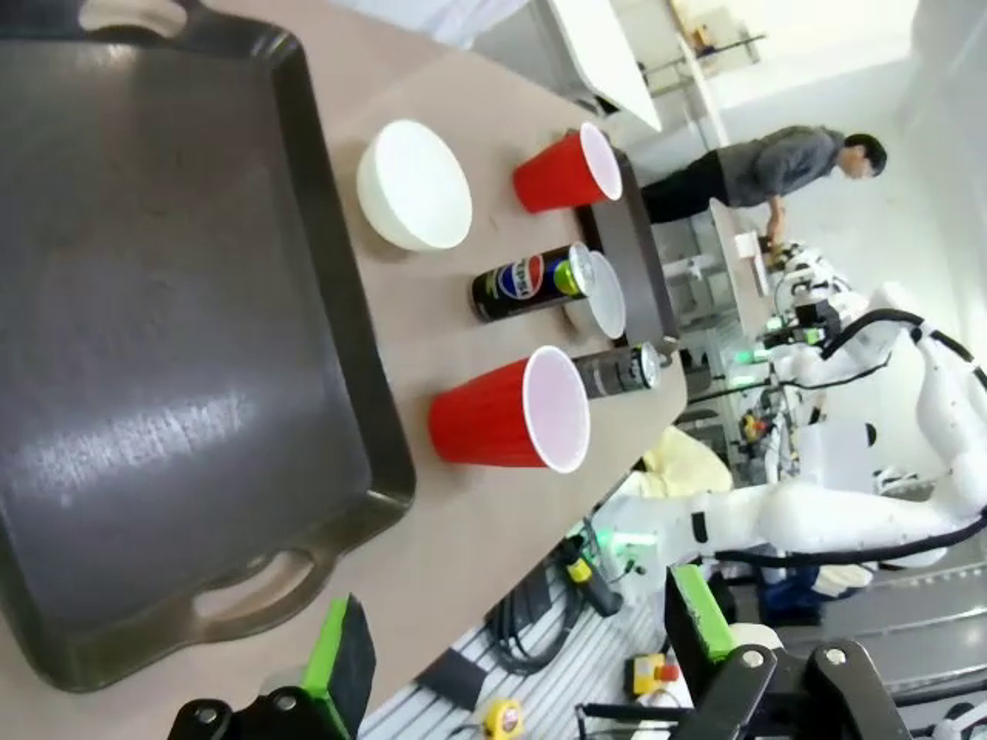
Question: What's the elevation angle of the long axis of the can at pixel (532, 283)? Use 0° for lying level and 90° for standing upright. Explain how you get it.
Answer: Ends: left (472, 301); right (593, 267)
Axis, right to left (right, down, forward): x=-0.81, y=0.16, z=0.56
Up: x=0.81, y=-0.19, z=-0.55
Result: 88°

